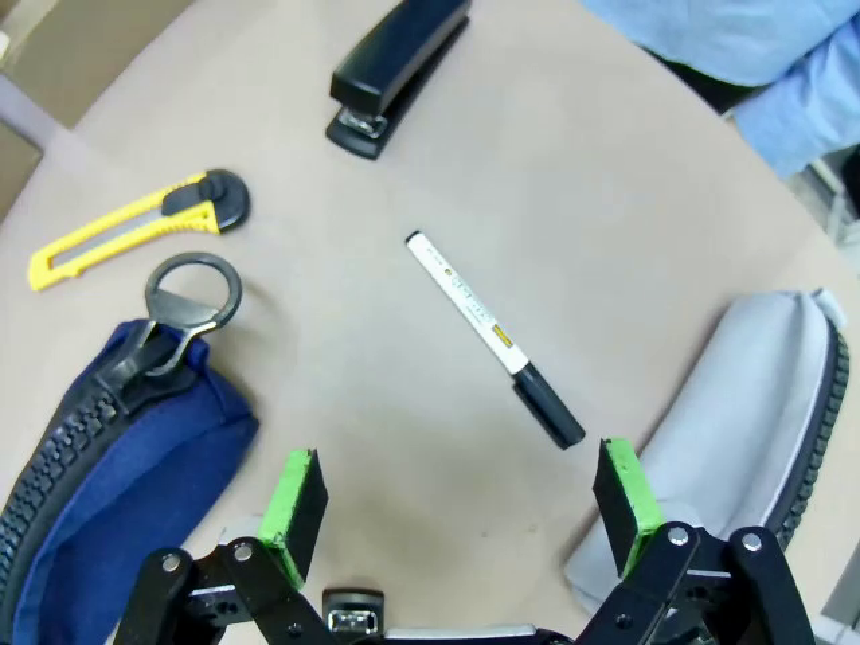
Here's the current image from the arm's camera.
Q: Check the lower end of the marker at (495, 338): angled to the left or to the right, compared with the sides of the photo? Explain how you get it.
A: Ends: lower (576, 444); upper (412, 234)
Result: To the right
